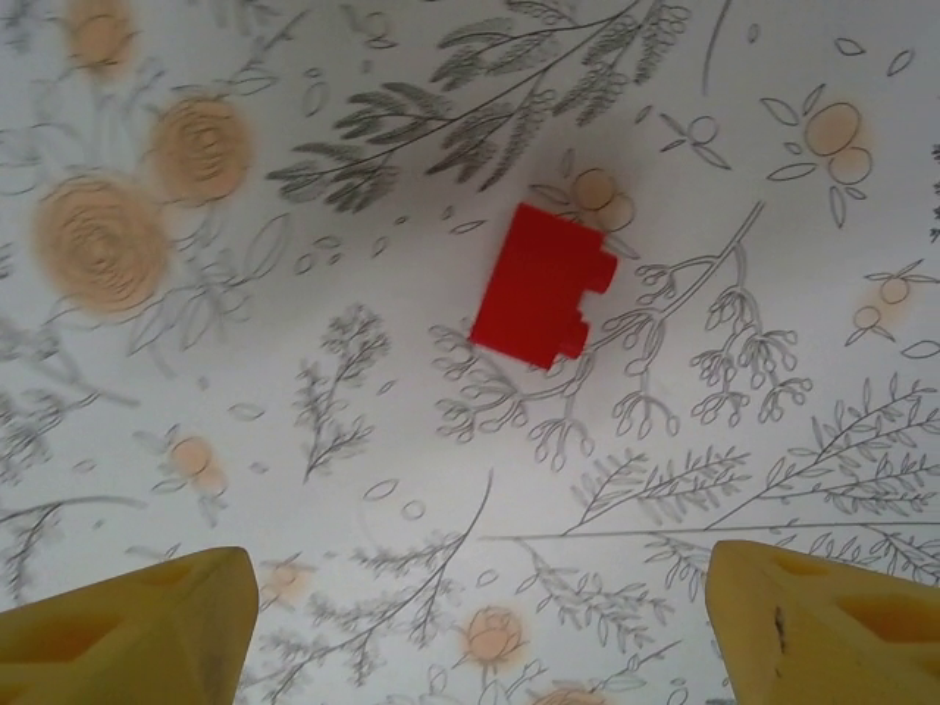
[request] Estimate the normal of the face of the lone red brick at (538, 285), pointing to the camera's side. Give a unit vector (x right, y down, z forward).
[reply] (-0.11, 0.21, -0.97)
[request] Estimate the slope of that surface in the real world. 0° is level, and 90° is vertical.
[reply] 1 deg
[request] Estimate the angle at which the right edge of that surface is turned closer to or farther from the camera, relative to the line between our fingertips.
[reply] Closer by 6 deg
